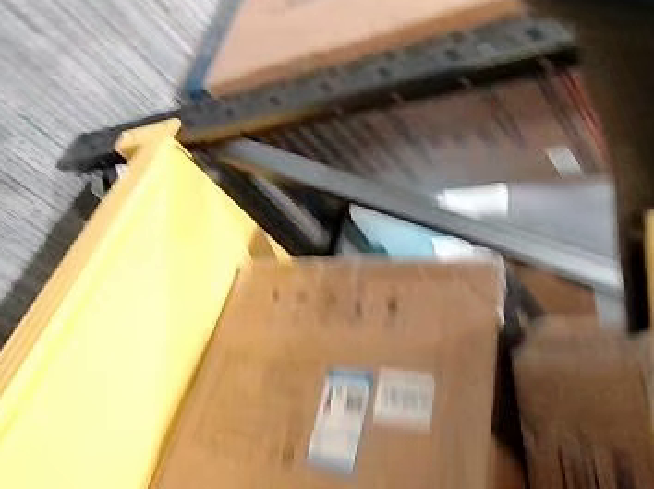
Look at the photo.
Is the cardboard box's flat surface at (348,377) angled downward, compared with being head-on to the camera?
No
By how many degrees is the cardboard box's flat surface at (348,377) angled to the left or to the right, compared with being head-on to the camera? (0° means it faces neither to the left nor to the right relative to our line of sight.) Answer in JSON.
{"direction": "left", "degrees": 33}
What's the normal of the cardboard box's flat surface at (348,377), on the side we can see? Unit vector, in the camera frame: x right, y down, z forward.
(-0.53, -0.50, -0.68)
